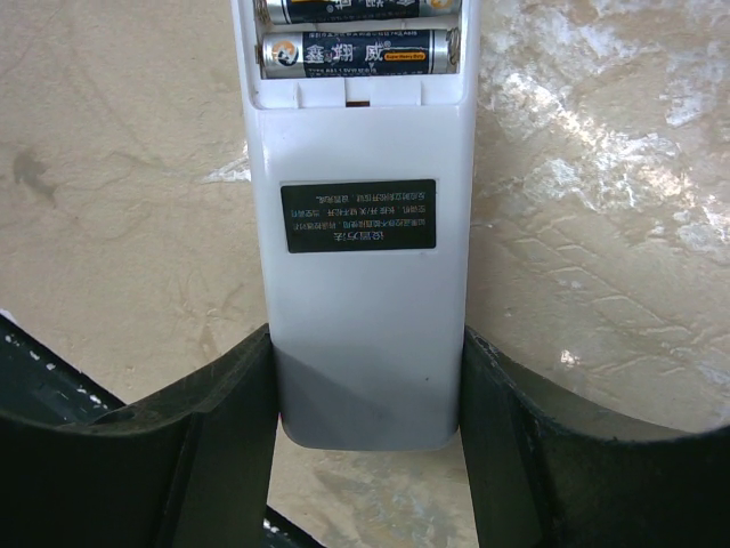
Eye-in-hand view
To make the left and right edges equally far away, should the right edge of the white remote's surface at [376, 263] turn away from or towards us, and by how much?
Turn it away from us by 2 degrees.

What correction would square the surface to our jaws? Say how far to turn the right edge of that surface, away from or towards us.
Turn it away from us by 2 degrees.

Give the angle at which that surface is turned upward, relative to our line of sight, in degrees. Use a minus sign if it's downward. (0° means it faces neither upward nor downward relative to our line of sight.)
-18

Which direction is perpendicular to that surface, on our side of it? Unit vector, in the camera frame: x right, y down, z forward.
[-0.06, 0.33, -0.94]

